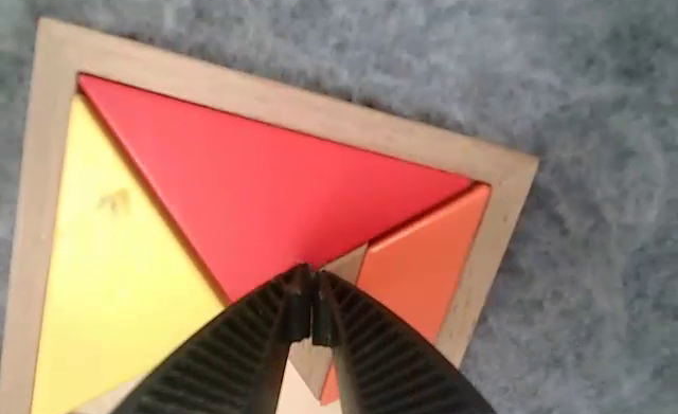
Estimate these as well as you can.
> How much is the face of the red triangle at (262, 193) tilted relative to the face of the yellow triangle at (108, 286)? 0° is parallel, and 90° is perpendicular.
4°
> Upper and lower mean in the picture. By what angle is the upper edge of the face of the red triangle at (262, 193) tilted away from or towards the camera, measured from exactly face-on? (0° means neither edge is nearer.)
14° towards the camera
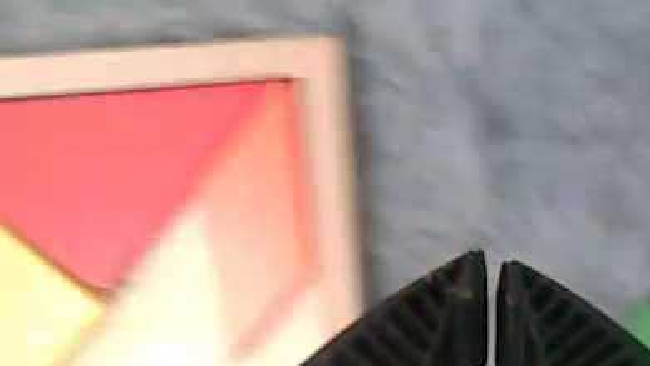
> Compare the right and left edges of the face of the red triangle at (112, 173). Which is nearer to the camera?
the right edge
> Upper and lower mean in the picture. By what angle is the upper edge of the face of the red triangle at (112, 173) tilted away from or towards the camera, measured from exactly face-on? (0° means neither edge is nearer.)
9° towards the camera
